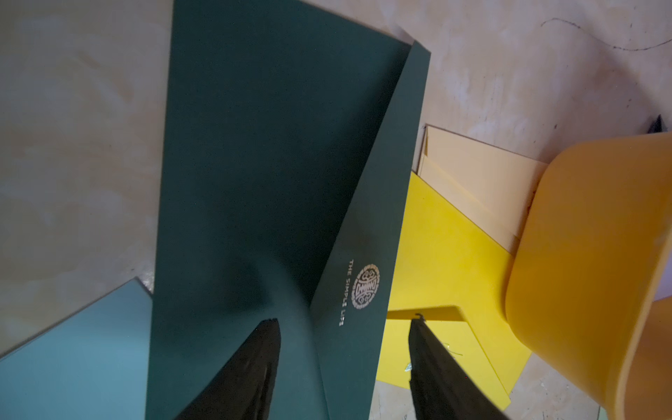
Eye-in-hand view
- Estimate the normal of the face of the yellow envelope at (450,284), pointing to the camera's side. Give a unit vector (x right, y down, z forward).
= (0.35, 0.20, -0.92)
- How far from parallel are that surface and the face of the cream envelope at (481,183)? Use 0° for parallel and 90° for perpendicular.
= 0°.
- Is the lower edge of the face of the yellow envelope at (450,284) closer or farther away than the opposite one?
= Farther away.
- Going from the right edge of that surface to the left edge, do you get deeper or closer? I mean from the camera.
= Closer.
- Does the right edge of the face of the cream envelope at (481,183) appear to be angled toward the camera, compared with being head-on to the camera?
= No.
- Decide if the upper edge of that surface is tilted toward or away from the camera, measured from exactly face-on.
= Toward.
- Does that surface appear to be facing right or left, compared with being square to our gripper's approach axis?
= Right.
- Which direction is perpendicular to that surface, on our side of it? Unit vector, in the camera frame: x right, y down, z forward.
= (0.35, 0.20, -0.92)
